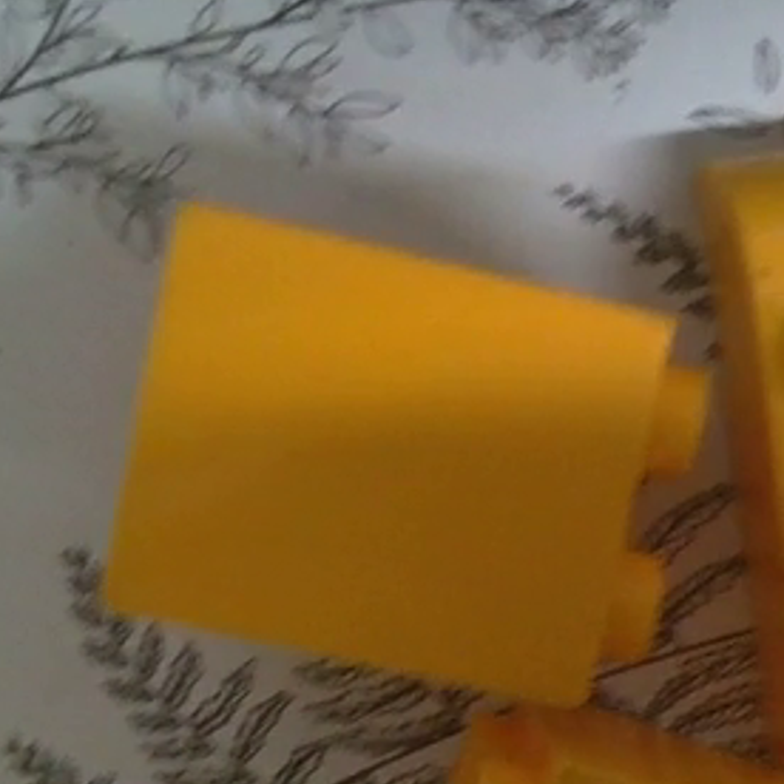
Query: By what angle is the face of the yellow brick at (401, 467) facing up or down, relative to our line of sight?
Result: 5° down
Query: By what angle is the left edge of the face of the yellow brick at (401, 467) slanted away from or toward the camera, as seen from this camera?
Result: 5° away from the camera
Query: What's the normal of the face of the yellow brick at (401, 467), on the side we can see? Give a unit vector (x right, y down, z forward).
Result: [-0.10, 0.03, -0.99]
